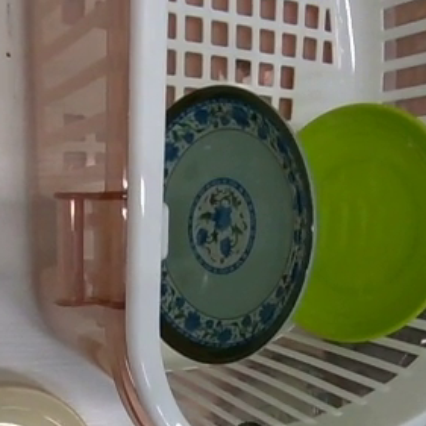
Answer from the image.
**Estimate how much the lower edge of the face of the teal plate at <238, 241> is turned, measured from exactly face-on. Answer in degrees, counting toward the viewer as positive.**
-3

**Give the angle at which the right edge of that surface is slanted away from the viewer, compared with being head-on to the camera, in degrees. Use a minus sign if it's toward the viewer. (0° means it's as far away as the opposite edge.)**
-4

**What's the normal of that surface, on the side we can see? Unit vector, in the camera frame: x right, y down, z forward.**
(-0.12, 0.00, -0.99)

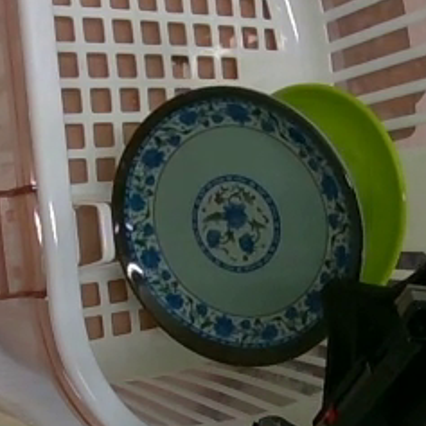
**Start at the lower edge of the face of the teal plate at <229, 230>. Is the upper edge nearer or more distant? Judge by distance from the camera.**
more distant

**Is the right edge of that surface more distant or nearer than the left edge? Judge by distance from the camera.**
more distant

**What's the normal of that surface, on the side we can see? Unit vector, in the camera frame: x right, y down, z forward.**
(0.28, -0.20, -0.94)

